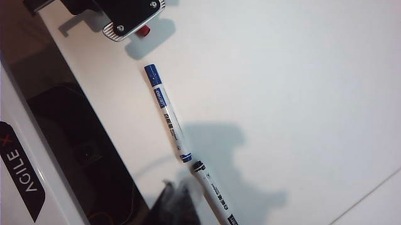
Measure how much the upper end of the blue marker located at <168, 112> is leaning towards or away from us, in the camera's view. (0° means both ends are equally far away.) 3 degrees away from us
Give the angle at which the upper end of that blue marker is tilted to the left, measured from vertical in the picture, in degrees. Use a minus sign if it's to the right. 22
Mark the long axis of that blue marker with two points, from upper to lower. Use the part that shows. <149, 64> and <187, 161>
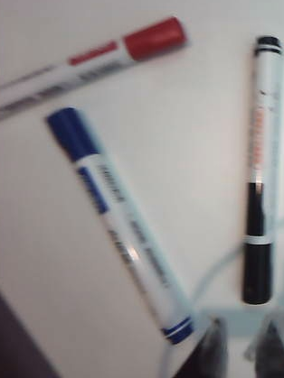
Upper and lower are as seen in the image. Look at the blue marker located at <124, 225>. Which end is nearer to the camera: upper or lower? The lower end
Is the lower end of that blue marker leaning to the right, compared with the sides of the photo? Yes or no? Yes
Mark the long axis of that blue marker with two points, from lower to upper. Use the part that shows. <184, 338> and <61, 109>
